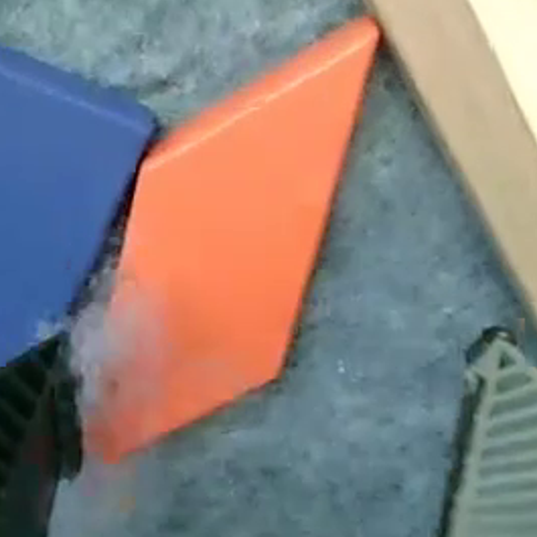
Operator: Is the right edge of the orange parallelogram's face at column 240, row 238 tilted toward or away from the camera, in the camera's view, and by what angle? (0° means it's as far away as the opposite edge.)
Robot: away by 3 degrees
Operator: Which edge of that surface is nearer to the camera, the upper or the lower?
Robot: upper
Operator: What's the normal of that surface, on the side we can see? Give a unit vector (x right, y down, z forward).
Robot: [0.08, 0.40, -0.91]
